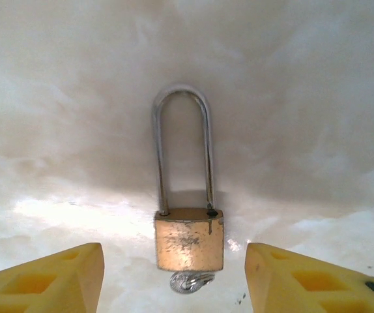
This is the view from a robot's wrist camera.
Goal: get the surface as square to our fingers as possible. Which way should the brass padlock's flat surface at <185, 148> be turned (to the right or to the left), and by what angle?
Turn it 4 degrees right
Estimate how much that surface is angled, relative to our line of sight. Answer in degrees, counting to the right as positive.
-1
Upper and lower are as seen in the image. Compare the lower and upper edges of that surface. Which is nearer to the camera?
Upper
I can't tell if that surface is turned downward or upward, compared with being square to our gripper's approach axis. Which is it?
Up
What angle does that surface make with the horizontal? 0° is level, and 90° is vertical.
0 degrees
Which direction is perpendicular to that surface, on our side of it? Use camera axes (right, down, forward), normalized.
x=-0.01, y=0.27, z=-0.96
